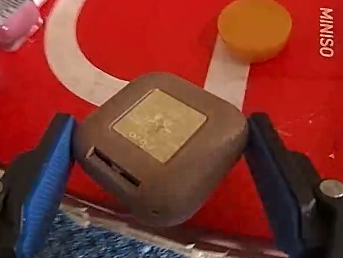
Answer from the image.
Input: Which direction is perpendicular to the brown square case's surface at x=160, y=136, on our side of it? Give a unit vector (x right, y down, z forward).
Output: x=-0.04, y=-0.58, z=-0.81
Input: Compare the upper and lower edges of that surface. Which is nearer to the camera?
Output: lower
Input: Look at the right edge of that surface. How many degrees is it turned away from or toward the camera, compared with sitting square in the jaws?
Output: toward by 4 deg
